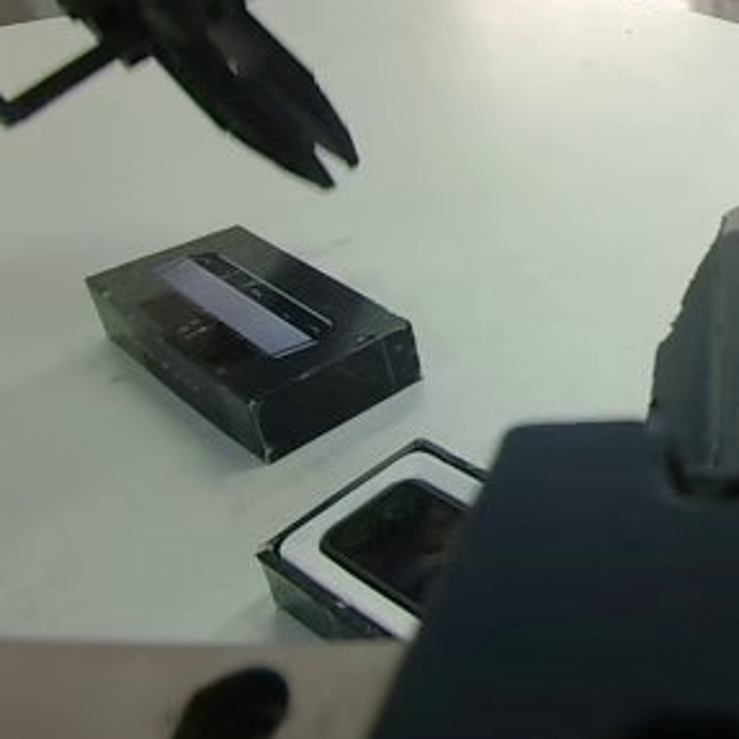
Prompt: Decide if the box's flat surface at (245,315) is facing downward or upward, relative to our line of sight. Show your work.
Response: Normal (right, down, forward): [-0.20, -0.78, -0.59]
Result: up

